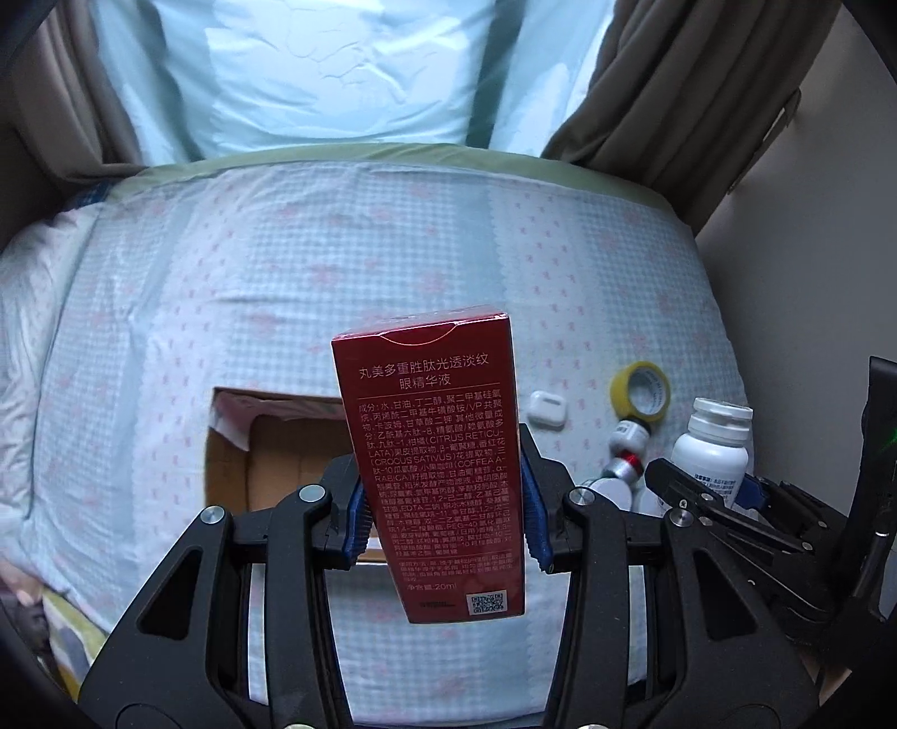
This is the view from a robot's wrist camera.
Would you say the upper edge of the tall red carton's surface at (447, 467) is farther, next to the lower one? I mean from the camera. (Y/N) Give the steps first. Normal (right, down, forward): (0.00, 0.18, -0.98)
Result: N
